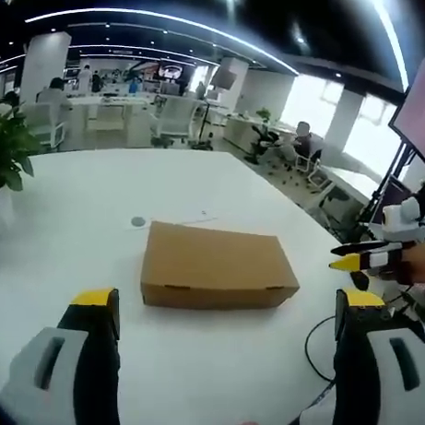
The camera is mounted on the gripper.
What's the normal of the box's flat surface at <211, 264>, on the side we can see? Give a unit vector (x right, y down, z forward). [0.24, -0.79, -0.56]
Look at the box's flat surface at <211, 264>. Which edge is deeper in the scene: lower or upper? the upper edge
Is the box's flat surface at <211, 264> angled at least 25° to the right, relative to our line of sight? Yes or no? no
